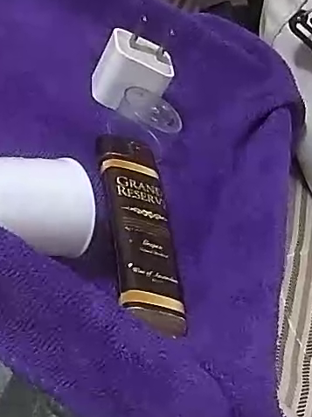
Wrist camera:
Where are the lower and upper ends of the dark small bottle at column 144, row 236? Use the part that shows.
column 157, row 338 and column 123, row 135
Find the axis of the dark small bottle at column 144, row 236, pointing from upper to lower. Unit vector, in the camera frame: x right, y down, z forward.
[0.13, 0.75, -0.65]
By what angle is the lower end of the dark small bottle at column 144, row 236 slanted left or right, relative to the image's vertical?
9° right
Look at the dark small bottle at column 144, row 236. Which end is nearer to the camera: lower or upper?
lower
